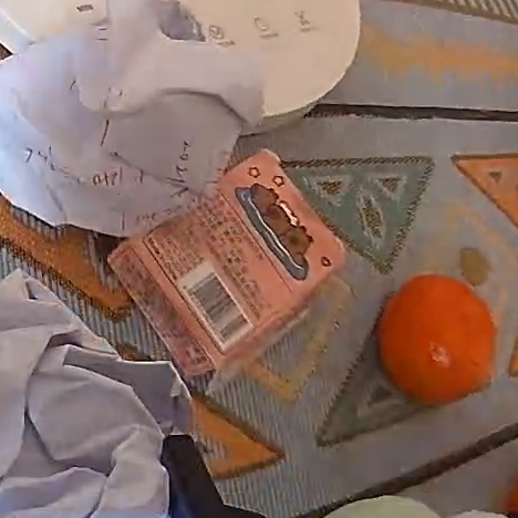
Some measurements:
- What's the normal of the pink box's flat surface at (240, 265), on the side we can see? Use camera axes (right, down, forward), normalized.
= [0.49, -0.32, -0.81]
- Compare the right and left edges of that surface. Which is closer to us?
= the left edge
